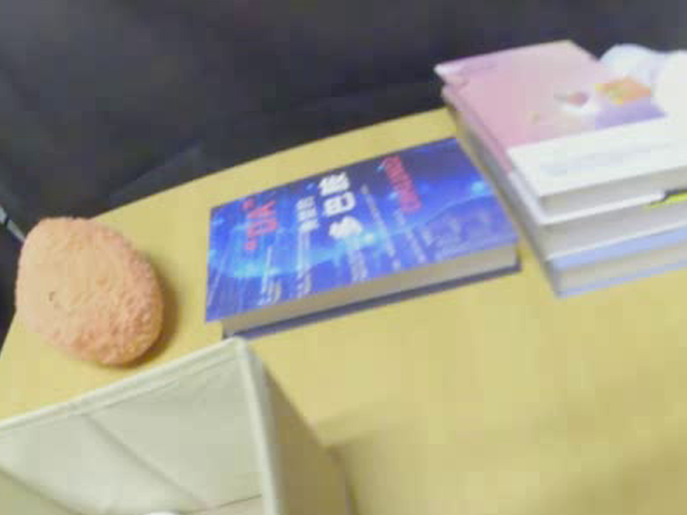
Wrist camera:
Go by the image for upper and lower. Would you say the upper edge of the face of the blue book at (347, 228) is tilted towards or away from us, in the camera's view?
Away
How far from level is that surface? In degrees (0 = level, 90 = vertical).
1°
